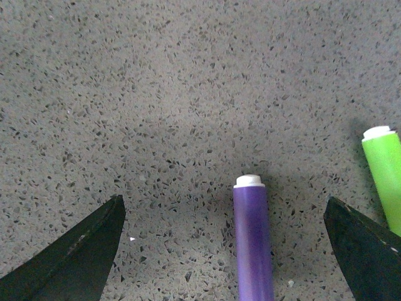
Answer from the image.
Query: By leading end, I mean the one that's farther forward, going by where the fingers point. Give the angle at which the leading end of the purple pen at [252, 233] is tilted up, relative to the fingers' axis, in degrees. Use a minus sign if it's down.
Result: 50
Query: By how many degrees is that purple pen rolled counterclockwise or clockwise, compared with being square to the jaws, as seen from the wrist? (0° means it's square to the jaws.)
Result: counterclockwise by 6 deg
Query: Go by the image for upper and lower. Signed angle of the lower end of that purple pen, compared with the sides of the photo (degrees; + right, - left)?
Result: 5
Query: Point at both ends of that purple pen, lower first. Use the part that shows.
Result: [258, 300] and [247, 175]
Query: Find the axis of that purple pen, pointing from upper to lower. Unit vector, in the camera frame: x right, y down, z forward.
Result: x=0.06, y=0.98, z=-0.18
